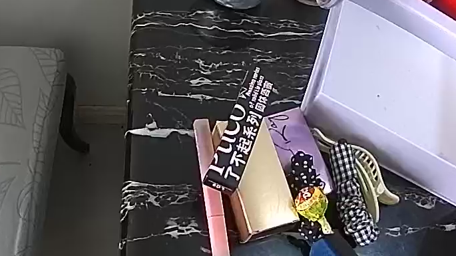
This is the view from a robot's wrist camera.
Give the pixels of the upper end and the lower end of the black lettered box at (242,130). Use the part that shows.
(265,69) and (217,190)

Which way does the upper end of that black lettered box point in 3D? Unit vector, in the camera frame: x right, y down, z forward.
(0.33, -0.80, 0.50)

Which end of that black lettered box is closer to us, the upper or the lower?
lower

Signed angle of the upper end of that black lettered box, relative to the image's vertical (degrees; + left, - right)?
-21

